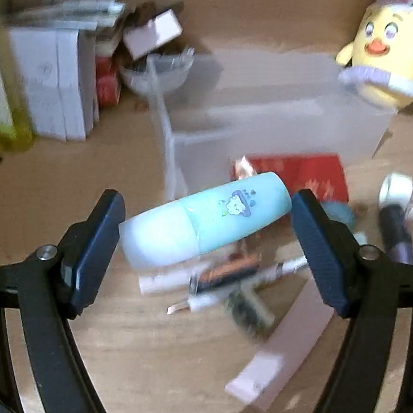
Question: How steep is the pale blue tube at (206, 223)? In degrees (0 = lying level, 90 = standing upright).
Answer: 6°

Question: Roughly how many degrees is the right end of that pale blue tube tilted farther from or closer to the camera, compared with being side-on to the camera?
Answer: 12° farther

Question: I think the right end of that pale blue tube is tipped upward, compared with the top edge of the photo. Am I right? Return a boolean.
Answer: True

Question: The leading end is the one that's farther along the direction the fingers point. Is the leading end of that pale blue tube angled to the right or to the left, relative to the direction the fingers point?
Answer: Right

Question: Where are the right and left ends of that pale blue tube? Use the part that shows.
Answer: (286, 188) and (124, 252)

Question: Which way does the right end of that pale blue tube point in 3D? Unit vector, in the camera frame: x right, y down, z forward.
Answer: (0.91, -0.36, 0.21)

